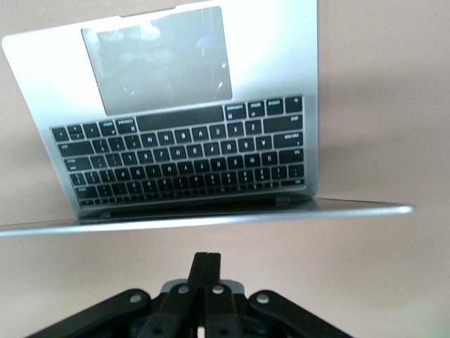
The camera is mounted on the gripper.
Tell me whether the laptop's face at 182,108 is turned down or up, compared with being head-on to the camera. Down.
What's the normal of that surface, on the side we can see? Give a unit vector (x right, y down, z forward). (-0.05, 0.39, -0.92)
